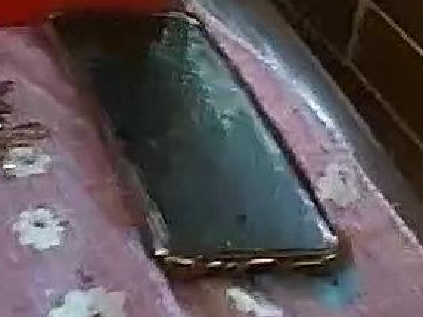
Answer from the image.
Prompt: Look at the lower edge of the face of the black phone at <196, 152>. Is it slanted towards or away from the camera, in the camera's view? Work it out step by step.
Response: Normal (right, down, forward): x=0.20, y=-0.76, z=-0.62
Result: towards

